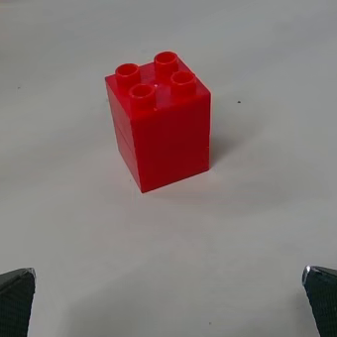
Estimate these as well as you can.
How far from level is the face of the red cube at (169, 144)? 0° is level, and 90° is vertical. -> 85 degrees
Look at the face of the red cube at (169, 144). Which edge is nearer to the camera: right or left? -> left
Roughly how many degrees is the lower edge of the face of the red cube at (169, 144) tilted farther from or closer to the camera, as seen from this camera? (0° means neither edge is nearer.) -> farther by 31 degrees
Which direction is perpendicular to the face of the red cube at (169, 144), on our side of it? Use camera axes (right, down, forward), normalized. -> [0.38, 0.52, -0.76]
